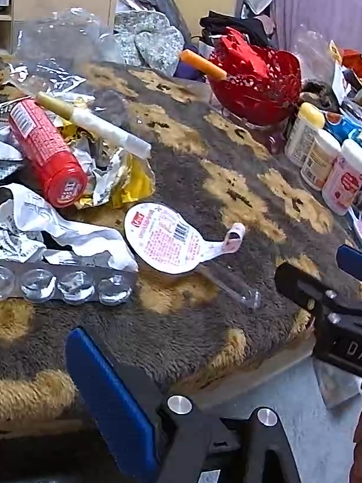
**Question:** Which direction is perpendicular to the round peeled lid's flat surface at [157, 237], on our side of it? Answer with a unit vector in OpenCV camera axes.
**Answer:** [0.48, -0.62, -0.63]

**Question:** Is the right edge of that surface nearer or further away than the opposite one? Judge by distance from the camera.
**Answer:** Further away.

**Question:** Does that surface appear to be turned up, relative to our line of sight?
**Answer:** Yes.

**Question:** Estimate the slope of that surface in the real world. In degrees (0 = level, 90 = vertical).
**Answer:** 5°.

